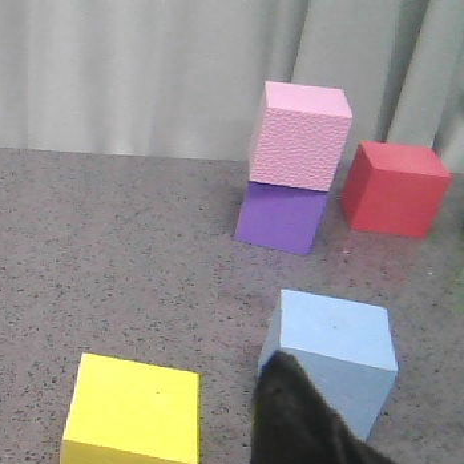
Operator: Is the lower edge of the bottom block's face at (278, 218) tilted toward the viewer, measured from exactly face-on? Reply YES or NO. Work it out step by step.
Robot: Normal (right, down, forward): (-0.15, 0.50, -0.85)
Result: NO
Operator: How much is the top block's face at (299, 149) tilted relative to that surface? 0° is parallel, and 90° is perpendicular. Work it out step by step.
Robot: Normal (right, down, forward): (-0.04, 0.49, -0.87)
Other normal: (-0.15, 0.50, -0.85)
Result: 6°
